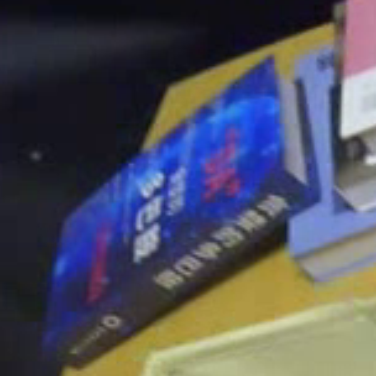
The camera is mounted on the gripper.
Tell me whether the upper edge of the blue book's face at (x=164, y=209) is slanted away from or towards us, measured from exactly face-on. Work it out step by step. Normal (right, down, forward): x=-0.75, y=-0.51, z=-0.43
Result: Away from us
